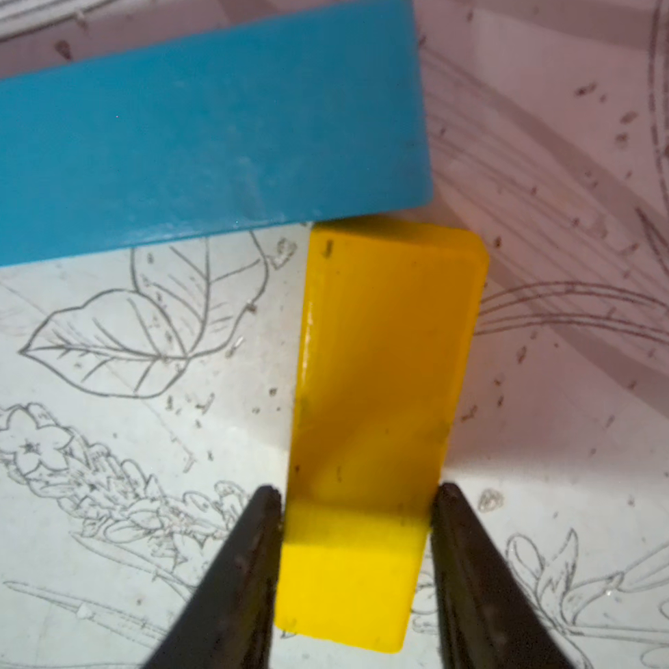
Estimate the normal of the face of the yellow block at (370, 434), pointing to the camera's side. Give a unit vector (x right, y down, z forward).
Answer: x=-0.11, y=0.45, z=-0.89
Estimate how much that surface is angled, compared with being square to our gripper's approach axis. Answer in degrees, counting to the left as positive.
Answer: 3
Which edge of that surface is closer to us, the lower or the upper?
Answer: the upper edge
